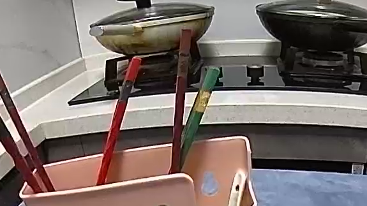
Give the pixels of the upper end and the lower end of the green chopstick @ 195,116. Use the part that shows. 214,66 and 178,168
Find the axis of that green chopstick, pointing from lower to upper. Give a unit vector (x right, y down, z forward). [0.31, -0.95, -0.03]
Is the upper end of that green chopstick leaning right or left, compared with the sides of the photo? right
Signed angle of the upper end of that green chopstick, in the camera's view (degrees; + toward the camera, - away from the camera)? 3
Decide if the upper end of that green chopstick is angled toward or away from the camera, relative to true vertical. away
